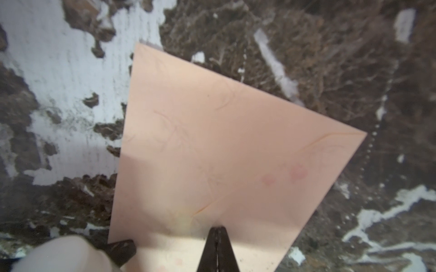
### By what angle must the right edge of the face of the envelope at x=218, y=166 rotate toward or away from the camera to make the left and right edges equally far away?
turn it away from the camera by 4 degrees

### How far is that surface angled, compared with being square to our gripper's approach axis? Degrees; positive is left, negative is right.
5

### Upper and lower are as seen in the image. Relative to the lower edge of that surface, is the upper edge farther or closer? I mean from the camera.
closer

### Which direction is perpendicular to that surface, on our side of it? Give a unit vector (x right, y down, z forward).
x=-0.07, y=0.29, z=-0.96

